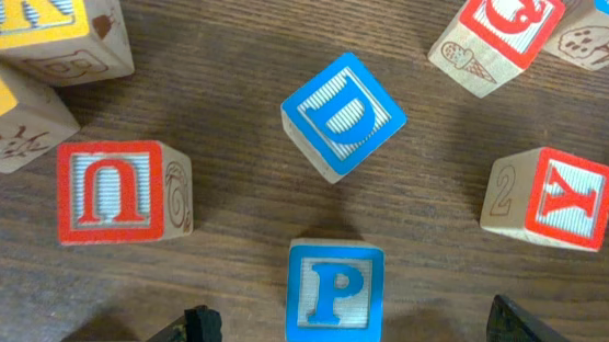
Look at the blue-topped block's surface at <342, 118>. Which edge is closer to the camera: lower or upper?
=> lower
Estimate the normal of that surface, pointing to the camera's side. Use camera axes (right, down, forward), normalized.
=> [0.01, -0.13, -0.99]
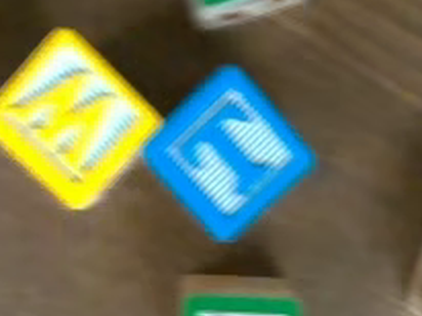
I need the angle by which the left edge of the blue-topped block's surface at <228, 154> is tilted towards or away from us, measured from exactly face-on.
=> towards by 4°
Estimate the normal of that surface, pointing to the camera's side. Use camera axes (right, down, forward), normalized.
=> [0.04, -0.01, -1.00]
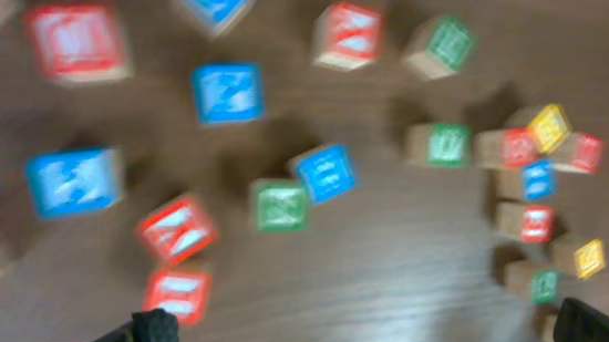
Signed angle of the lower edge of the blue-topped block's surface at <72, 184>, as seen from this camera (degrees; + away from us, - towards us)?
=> 7
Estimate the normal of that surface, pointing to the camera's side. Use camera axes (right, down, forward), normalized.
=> [0.25, 0.08, -0.96]
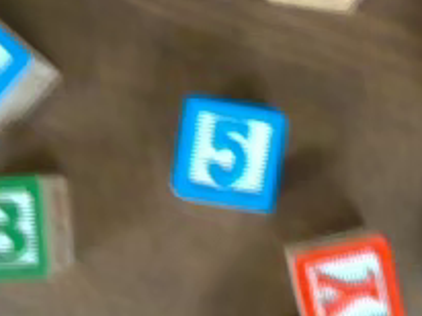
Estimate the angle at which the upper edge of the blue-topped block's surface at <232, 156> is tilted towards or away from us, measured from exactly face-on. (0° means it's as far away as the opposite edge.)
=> 0°
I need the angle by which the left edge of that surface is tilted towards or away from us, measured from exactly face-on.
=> away by 2°
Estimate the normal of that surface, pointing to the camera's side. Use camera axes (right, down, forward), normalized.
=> [-0.07, -0.01, -1.00]
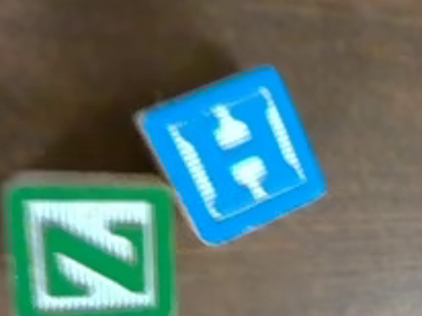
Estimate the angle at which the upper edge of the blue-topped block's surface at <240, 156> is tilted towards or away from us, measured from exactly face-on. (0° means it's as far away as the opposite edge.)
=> towards by 3°
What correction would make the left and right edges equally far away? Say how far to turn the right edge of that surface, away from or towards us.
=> turn it towards us by 10°
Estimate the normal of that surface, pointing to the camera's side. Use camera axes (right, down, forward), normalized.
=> [0.14, 0.06, -0.99]
